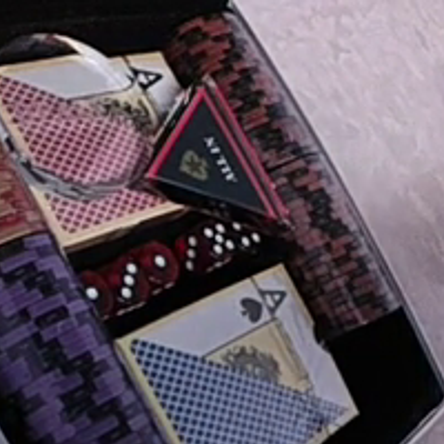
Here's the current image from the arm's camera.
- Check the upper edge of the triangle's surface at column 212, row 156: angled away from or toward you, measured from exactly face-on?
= away
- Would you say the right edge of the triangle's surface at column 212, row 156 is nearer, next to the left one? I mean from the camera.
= no
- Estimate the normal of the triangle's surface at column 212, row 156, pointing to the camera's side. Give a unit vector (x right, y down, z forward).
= x=0.62, y=-0.40, z=-0.68
